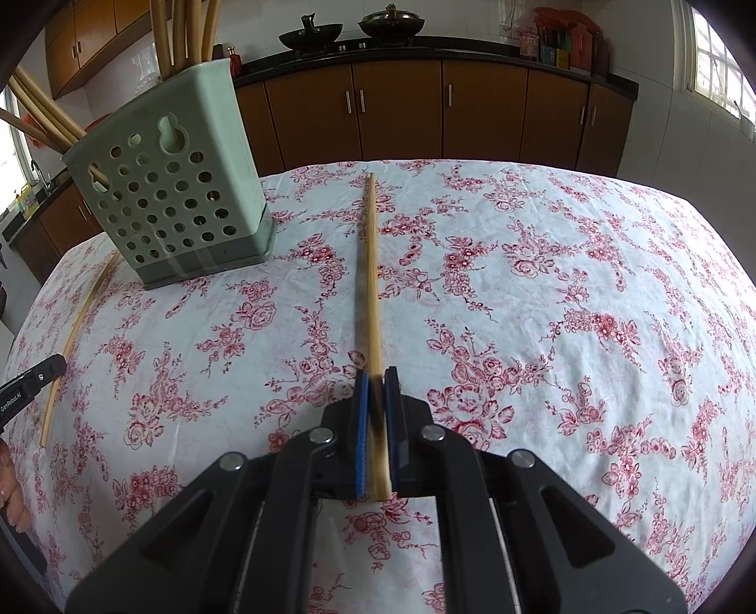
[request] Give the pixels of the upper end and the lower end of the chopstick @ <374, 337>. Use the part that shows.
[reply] <369, 173> and <380, 501>
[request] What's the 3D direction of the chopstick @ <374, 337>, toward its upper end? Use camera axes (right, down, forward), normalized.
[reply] x=-0.03, y=-0.76, z=0.65
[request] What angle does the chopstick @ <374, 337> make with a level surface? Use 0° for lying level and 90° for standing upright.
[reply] 0 deg
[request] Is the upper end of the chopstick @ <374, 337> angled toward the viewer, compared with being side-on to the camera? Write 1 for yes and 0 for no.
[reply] 0
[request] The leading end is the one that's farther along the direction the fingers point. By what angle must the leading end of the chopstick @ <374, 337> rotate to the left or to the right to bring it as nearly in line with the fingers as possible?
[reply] turn it to the right by 2 deg
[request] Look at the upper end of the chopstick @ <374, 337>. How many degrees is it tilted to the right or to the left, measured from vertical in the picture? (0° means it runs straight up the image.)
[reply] to the left by 2 deg
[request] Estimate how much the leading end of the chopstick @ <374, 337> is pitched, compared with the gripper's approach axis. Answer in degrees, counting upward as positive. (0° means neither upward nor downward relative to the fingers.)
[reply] 35
